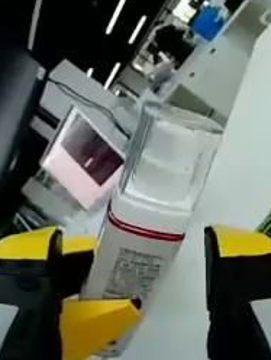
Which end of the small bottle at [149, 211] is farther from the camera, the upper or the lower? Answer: Lower
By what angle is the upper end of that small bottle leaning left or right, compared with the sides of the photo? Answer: 20 degrees right
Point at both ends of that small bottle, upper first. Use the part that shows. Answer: [184, 110] and [111, 309]
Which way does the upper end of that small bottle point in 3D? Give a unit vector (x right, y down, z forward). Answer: (0.30, -0.91, -0.30)
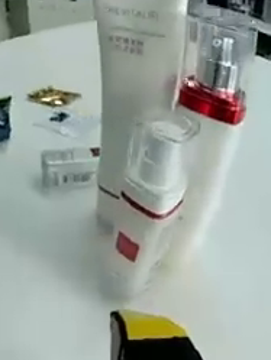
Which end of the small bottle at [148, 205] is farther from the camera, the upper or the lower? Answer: Lower
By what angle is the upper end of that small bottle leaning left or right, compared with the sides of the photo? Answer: 13 degrees right
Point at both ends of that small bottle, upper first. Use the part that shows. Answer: [165, 111] and [121, 296]
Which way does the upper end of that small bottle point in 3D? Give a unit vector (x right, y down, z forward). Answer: (0.16, -0.85, -0.51)
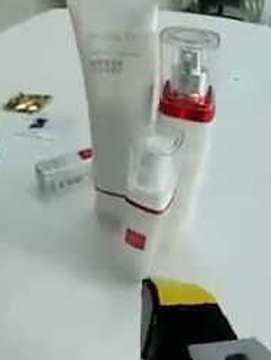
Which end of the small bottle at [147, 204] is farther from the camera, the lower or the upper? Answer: Lower
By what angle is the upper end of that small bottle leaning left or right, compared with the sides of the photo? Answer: 10 degrees right
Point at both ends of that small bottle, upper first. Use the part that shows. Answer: [156, 130] and [132, 276]
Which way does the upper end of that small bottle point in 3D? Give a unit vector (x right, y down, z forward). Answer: (0.08, -0.81, -0.57)
